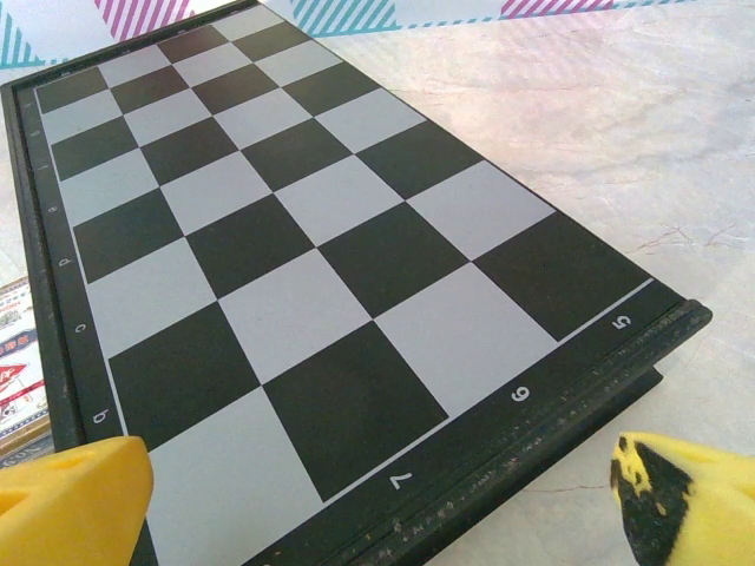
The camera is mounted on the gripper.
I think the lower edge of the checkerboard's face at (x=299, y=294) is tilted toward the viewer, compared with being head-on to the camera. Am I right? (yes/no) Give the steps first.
Normal (right, down, forward): [-0.12, -0.62, -0.77]
Result: yes
